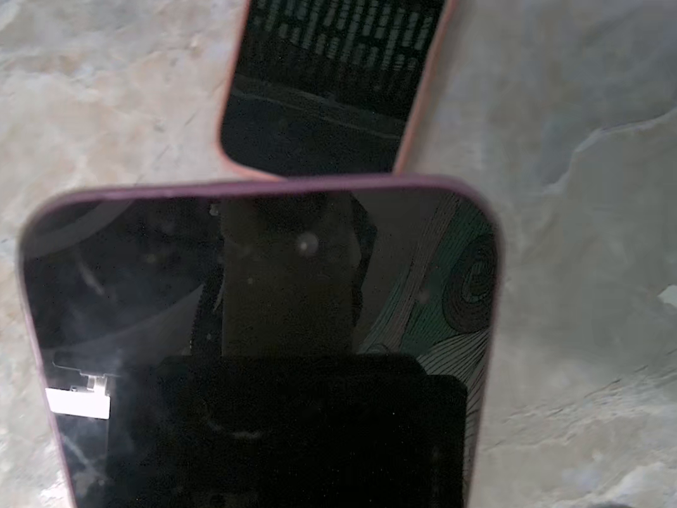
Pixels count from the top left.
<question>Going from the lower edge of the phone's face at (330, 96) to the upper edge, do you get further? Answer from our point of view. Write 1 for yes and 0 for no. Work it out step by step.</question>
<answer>Normal (right, down, forward): (-0.07, -0.11, -0.99)
Result: 1</answer>
